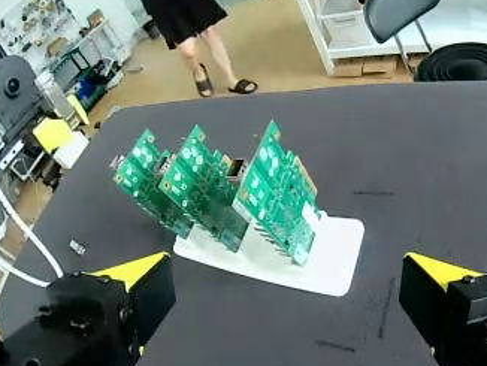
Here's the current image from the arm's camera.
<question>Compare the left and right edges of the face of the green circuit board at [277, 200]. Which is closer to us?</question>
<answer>the left edge</answer>
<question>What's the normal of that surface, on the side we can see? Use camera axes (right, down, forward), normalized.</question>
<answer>[0.78, 0.04, -0.62]</answer>
